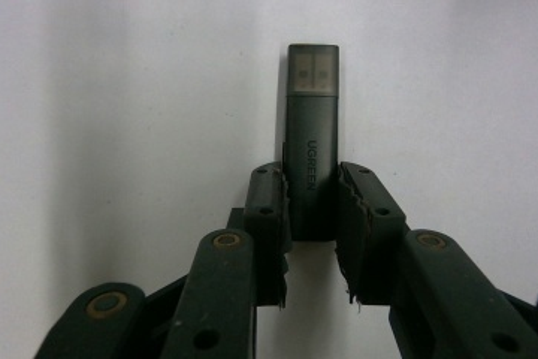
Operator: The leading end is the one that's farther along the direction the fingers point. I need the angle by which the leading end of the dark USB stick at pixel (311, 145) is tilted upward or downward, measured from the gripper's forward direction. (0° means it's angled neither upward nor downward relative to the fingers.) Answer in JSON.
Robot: {"direction": "up", "degrees": 75}
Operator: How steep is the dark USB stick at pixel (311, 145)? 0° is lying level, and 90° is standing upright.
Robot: 0°
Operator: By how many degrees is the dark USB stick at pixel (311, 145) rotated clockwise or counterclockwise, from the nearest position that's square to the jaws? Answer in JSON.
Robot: {"direction": "CCW", "degrees": 1}
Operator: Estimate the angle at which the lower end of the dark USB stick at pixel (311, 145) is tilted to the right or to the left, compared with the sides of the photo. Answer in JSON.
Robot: {"direction": "right", "degrees": 1}
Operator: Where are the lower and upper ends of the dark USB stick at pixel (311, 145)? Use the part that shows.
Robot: (313, 240) and (310, 44)
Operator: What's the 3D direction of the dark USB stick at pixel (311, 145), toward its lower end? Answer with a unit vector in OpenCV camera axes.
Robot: (0.02, 1.00, 0.05)
